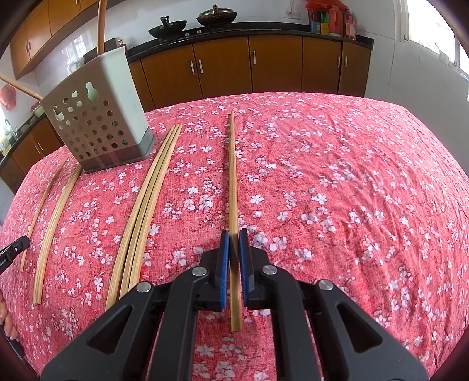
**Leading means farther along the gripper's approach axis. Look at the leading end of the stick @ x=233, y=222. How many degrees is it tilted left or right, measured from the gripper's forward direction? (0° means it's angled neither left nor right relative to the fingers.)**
left by 1 deg

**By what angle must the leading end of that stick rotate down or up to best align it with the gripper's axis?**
turn it down by 34 deg

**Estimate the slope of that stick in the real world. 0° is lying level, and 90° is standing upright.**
1 deg

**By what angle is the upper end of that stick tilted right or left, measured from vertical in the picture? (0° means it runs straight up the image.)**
left by 1 deg

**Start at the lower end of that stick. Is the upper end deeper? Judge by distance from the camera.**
yes

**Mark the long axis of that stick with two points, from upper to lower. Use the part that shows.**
x=231, y=111 and x=236, y=331

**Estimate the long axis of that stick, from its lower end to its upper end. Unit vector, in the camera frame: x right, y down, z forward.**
x=-0.02, y=-0.75, z=0.66

